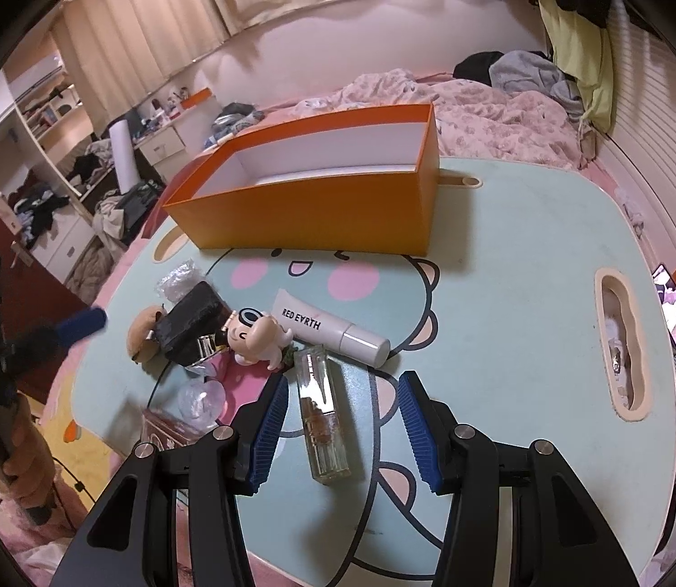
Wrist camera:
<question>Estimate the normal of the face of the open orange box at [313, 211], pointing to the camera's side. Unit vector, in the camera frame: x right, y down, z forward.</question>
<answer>[-0.27, 0.84, -0.47]</answer>
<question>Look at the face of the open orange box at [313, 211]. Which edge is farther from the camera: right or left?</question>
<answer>left</answer>
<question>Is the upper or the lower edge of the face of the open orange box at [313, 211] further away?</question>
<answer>lower</answer>
